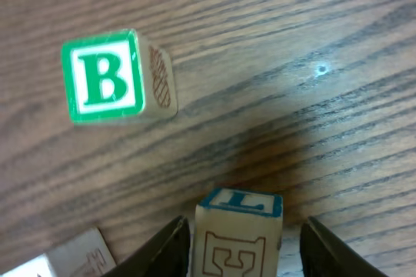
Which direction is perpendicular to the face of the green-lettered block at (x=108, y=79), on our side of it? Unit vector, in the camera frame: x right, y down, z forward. (-0.25, 0.03, -0.97)
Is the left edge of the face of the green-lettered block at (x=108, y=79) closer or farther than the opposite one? Farther
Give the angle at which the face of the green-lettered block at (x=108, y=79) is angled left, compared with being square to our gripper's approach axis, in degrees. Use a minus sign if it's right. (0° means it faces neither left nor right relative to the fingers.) 7
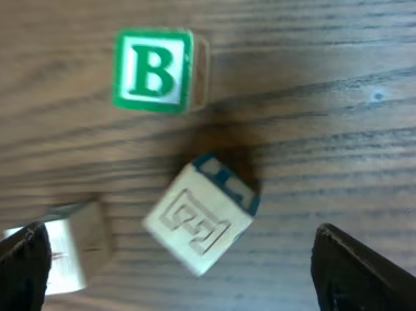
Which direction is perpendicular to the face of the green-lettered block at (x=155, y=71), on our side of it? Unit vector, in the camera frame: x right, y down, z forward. (-0.21, 0.18, -0.96)
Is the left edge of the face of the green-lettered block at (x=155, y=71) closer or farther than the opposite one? Farther
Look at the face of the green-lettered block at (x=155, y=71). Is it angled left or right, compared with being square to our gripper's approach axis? Left
